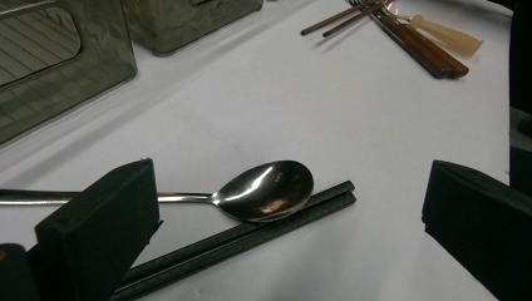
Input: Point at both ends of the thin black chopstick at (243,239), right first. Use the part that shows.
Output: (356,193) and (109,292)
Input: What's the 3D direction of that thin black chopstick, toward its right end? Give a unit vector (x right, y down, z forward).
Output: (0.90, -0.26, 0.36)
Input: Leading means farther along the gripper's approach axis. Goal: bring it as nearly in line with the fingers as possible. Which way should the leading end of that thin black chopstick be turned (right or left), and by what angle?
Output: Turn it left by 65 degrees.
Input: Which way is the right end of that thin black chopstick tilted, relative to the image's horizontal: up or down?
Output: Up.
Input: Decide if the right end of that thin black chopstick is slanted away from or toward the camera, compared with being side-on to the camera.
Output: Away.
